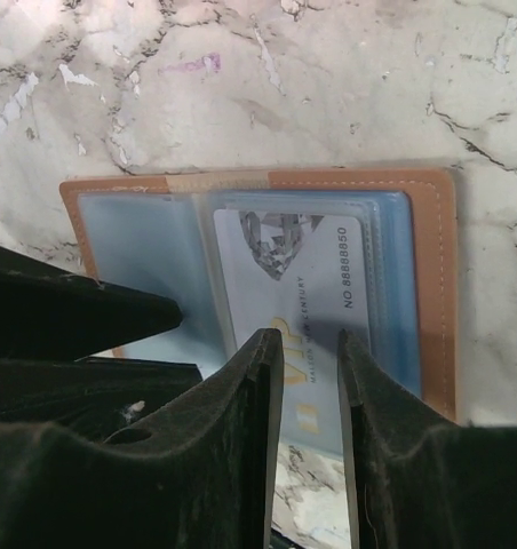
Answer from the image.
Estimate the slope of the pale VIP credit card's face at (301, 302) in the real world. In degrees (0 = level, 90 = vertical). 0 deg
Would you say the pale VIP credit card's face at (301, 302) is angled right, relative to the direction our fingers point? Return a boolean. False
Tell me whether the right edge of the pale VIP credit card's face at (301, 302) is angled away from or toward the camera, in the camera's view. Toward
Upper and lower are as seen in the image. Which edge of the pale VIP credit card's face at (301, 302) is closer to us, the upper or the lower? Upper
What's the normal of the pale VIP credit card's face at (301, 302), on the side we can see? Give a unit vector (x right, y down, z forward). [-0.57, 0.36, -0.74]
